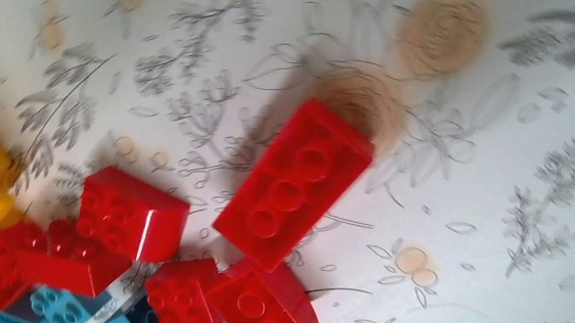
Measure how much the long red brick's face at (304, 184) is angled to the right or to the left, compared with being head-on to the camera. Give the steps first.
Normal (right, down, forward): [-0.29, 0.24, -0.93]
Result: 15 deg left
